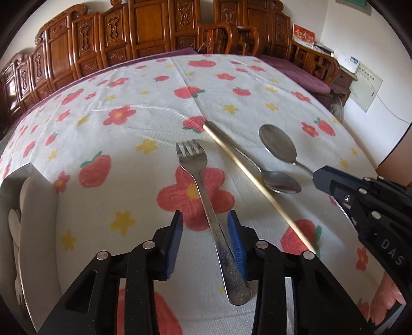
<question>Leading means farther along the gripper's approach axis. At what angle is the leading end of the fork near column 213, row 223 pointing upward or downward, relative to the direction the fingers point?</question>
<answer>upward by 45 deg</answer>
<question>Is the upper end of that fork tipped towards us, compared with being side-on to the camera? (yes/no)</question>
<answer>no</answer>
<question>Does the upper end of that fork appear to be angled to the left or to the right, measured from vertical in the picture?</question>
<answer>to the left</answer>
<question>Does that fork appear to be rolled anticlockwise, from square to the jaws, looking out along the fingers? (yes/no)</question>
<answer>yes</answer>
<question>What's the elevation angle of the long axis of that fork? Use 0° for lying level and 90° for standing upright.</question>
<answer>2 deg</answer>
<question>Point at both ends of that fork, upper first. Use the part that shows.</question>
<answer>column 186, row 139 and column 241, row 305</answer>
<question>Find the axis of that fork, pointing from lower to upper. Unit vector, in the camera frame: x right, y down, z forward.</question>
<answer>x=-0.29, y=-0.81, z=0.52</answer>
